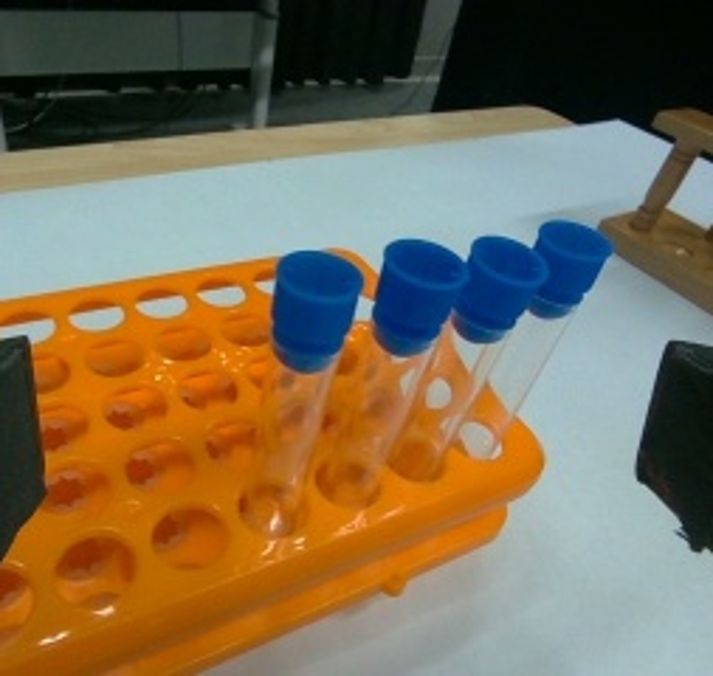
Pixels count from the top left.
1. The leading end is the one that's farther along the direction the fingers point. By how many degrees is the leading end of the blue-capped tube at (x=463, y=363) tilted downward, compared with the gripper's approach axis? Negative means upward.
63
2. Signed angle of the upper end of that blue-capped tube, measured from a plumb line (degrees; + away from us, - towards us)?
-4
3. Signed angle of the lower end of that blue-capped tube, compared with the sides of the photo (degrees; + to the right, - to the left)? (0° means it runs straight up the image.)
-25
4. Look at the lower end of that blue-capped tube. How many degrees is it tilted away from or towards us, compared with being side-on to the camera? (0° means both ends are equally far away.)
43 deg away from us.
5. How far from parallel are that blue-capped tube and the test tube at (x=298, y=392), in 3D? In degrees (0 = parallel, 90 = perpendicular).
2 deg.
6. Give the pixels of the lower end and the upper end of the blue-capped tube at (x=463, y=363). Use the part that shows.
(x=408, y=479) and (x=519, y=242)
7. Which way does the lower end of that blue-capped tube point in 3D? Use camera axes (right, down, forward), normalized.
x=-0.20, y=0.71, z=0.67
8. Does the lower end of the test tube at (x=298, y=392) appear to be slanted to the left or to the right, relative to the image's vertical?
To the left.
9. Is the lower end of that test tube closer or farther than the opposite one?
Farther.
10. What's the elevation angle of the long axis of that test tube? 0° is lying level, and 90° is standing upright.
84 deg.
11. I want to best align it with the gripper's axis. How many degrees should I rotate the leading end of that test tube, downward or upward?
Turn it 61 deg upward.
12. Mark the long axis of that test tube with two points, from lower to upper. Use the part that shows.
(x=266, y=535) and (x=327, y=253)
